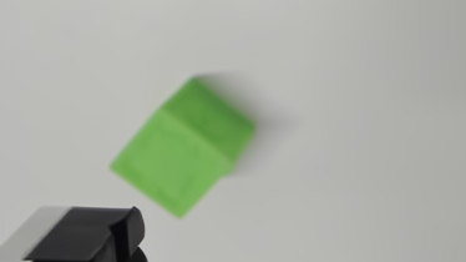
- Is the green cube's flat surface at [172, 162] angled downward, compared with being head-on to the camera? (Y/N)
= Y
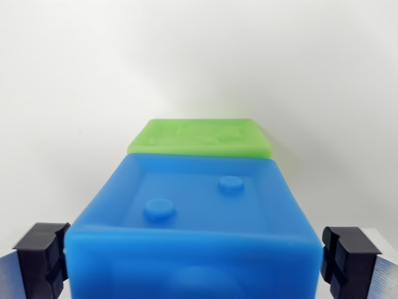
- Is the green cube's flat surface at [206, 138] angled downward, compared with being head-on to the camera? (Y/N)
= N
